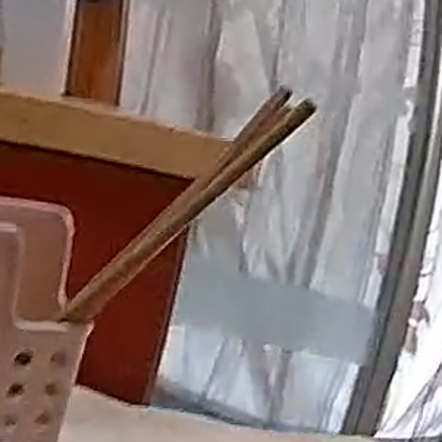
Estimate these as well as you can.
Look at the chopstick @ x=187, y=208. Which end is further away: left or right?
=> left
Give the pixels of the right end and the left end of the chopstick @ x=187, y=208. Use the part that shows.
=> x=303, y=93 and x=65, y=322
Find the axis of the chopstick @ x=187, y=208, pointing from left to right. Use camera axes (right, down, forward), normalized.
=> (0.74, -0.66, -0.13)
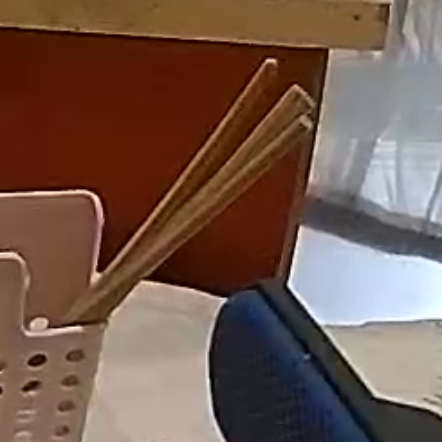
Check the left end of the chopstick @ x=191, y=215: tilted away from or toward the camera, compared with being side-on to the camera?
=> away
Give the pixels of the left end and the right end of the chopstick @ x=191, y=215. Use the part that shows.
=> x=63, y=325 and x=313, y=101
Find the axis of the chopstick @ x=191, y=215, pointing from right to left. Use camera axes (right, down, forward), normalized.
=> (-0.70, 0.60, 0.38)
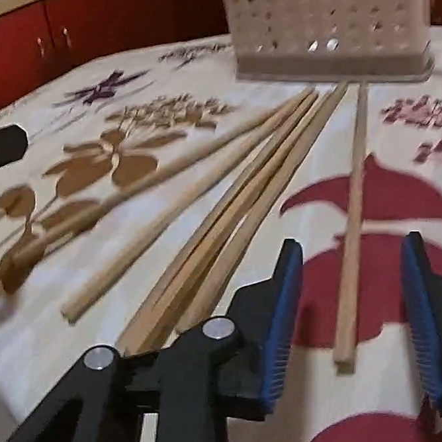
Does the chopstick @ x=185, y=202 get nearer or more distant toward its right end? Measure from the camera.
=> more distant
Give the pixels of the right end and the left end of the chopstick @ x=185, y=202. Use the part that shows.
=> x=312, y=89 and x=66, y=319
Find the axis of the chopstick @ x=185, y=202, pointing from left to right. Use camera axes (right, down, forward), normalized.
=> (0.57, -0.60, 0.56)
